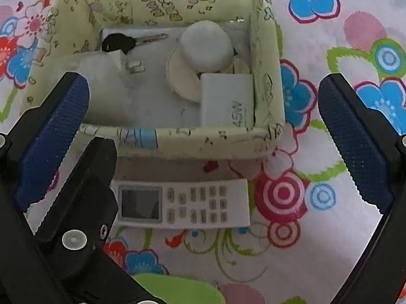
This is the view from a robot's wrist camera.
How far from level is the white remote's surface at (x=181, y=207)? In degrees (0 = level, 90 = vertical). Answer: 1°
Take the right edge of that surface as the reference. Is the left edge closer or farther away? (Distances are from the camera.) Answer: Farther away
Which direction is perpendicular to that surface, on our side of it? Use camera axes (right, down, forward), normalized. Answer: (-0.12, -0.16, -0.98)
